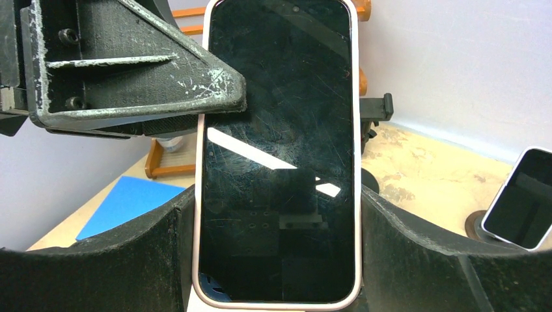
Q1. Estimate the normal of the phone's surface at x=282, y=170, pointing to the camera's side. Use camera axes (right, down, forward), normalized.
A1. (-0.04, -0.14, -0.99)

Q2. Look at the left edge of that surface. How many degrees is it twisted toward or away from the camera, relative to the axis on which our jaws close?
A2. Away by 1°.

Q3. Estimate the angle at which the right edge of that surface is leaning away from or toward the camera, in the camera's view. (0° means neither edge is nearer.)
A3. Toward by 1°.

